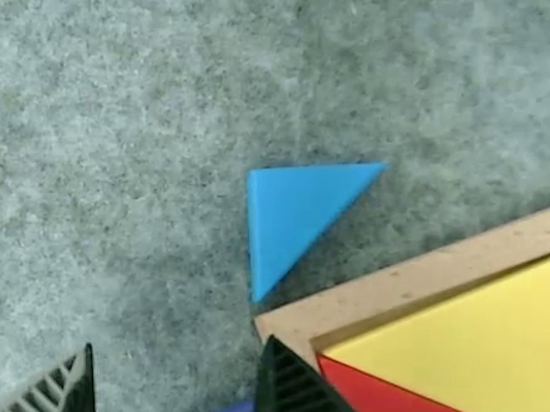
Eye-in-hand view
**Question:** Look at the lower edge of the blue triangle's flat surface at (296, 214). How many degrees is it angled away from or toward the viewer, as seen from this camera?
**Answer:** toward by 8°

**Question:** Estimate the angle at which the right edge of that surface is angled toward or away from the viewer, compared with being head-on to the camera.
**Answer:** away by 9°

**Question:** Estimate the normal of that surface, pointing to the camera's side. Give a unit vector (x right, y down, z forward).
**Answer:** x=0.11, y=-0.15, z=-0.98

